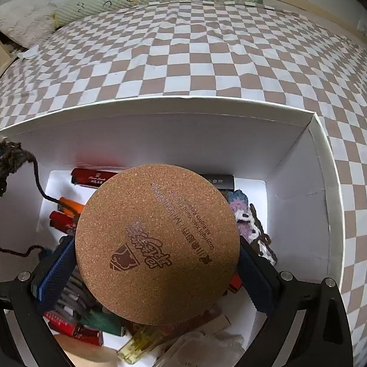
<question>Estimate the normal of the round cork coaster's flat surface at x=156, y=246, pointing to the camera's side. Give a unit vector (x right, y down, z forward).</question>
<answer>[0.09, -0.28, -0.96]</answer>
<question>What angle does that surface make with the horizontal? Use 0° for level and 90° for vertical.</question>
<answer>9 degrees</answer>
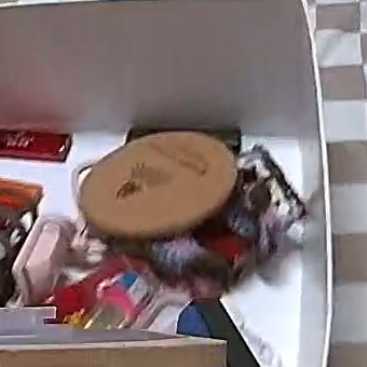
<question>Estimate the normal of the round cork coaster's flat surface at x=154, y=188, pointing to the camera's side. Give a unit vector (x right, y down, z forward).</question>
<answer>[-0.17, -0.76, -0.63]</answer>
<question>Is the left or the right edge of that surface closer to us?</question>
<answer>The right edge</answer>
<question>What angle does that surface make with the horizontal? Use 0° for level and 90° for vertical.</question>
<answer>13 degrees</answer>
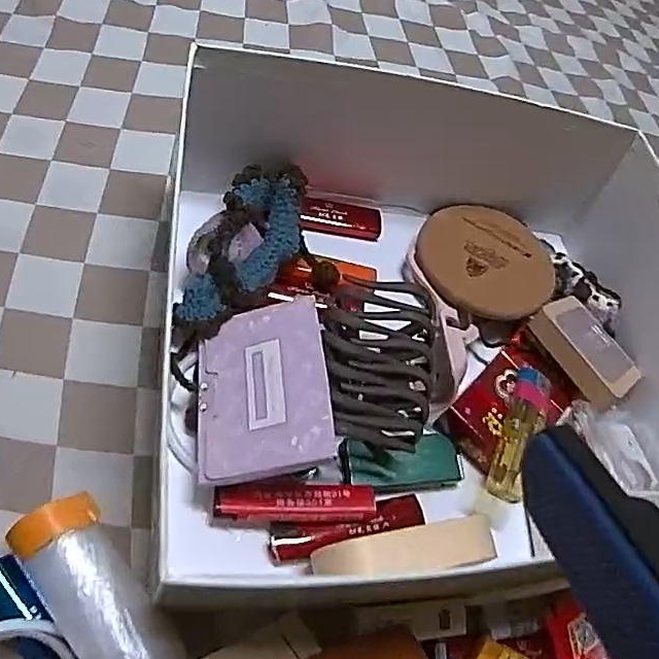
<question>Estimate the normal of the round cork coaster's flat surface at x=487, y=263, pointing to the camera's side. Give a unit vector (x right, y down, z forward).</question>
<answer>[0.17, -0.59, -0.79]</answer>
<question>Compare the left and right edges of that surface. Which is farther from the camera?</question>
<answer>The right edge</answer>
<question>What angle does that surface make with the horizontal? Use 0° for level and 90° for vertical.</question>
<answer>14 degrees</answer>
